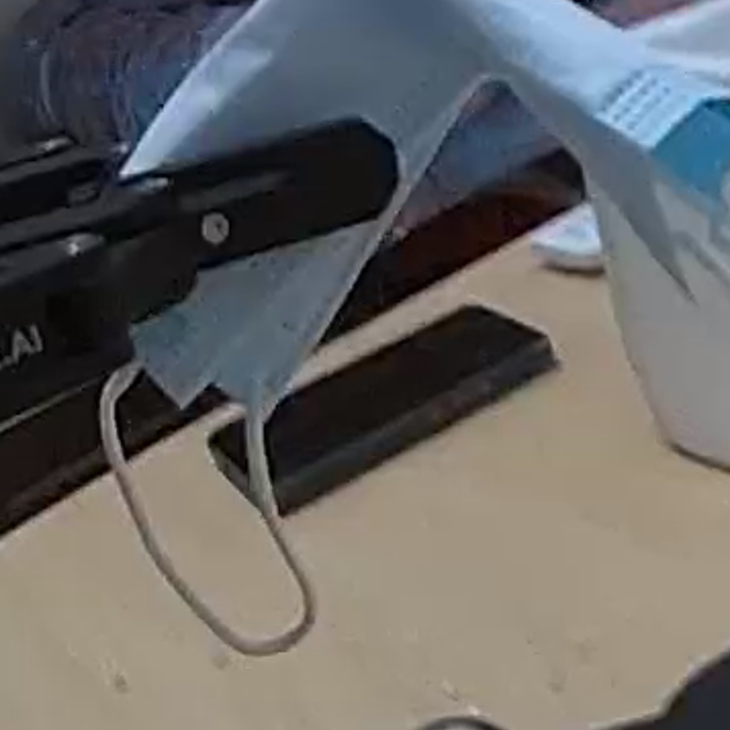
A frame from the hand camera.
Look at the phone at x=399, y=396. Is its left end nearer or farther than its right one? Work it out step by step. Ends: left x=260, y=470; right x=541, y=322
Axis, right to left (right, down, forward): (-0.85, 0.42, -0.33)
Result: Nearer.
